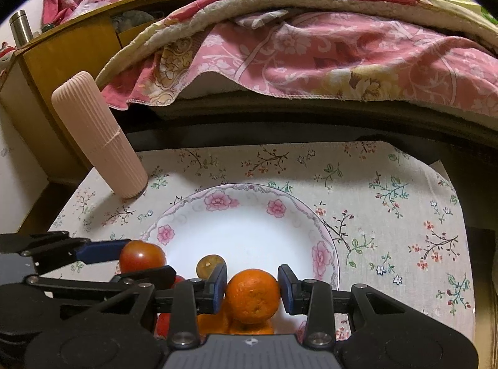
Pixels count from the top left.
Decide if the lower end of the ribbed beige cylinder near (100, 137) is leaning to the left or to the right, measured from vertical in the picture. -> Right.
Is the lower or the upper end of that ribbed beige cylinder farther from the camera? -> Lower.
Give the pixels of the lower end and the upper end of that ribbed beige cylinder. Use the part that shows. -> (138, 193) and (68, 79)
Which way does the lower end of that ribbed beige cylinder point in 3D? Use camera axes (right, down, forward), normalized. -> x=0.17, y=0.69, z=0.71
